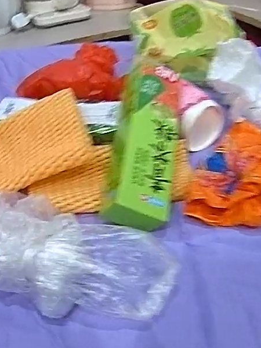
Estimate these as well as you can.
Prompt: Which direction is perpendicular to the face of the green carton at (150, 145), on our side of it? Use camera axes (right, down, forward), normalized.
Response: [0.39, -0.44, -0.81]

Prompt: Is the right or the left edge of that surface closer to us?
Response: The left edge

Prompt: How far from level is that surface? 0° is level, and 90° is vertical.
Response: 30 degrees

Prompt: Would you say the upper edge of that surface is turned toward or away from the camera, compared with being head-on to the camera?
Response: Away from the camera

